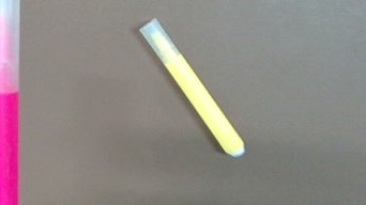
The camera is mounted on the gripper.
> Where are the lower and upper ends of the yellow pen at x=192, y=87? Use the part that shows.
x=240, y=155 and x=147, y=23
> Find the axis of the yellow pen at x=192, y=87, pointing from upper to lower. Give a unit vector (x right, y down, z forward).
(0.53, 0.79, 0.31)
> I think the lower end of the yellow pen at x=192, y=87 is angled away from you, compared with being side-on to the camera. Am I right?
Yes.
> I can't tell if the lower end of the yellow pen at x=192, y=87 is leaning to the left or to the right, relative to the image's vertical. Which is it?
To the right.
